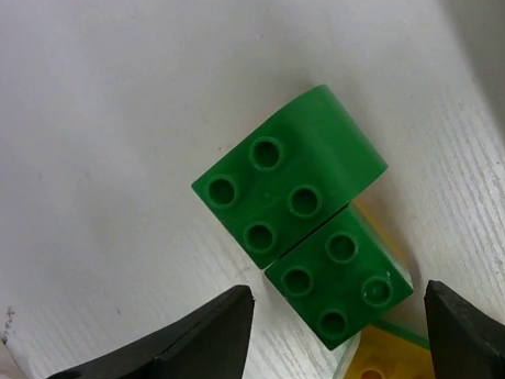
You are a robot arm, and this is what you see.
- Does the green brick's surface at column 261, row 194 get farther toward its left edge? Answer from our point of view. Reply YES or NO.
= YES
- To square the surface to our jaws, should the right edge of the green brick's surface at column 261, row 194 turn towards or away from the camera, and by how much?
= Turn it 1° away from the camera
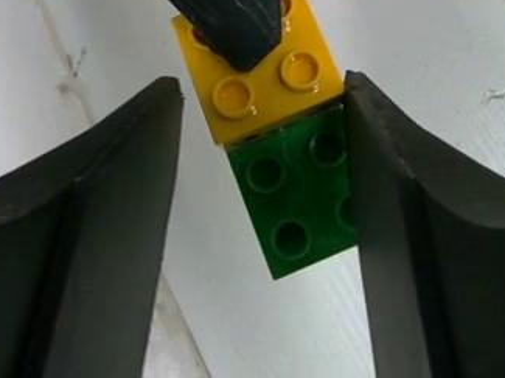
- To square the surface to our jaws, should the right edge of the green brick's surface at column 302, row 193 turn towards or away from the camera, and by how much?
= Turn it 3° towards the camera
